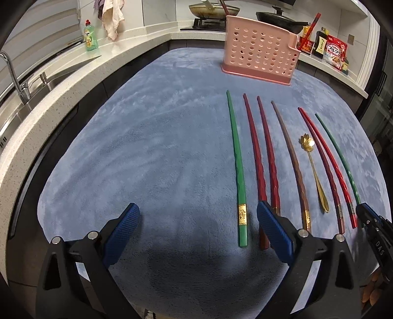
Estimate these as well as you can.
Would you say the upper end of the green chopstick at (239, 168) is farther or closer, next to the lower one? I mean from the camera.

Farther.

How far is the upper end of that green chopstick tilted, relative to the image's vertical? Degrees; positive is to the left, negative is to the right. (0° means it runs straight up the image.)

6

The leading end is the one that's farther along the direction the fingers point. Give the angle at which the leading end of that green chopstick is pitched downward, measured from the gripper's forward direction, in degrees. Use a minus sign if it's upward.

-39

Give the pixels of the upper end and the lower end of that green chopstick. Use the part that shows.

(227, 90) and (243, 247)

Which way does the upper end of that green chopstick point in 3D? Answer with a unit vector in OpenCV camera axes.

x=0.07, y=-0.81, z=0.58

